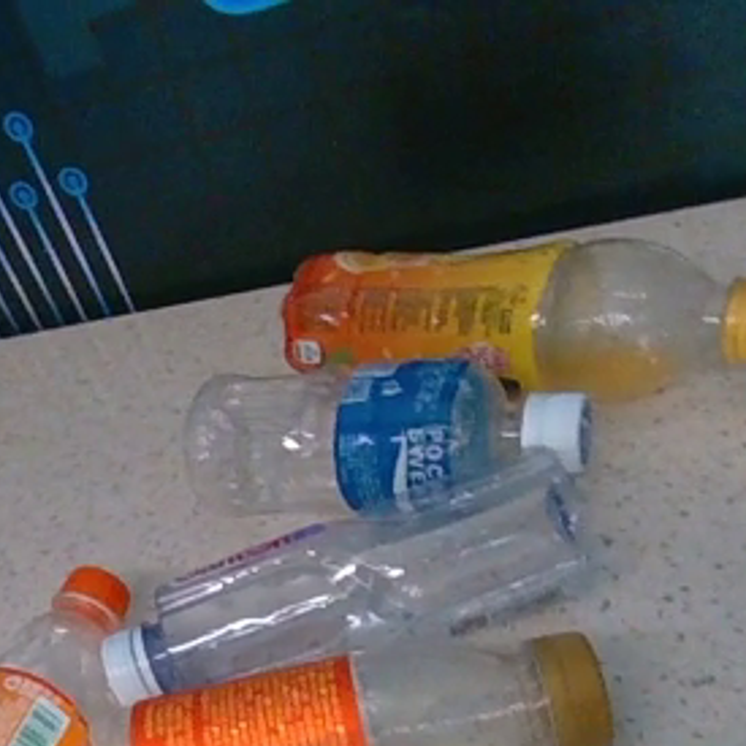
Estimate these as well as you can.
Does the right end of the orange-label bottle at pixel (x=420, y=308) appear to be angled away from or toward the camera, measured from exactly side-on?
Toward the camera

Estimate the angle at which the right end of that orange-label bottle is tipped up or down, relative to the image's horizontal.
0 deg

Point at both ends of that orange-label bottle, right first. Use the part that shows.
(x=565, y=308) and (x=283, y=309)

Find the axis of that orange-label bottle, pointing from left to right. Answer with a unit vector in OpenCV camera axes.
x=0.88, y=0.06, z=-0.48

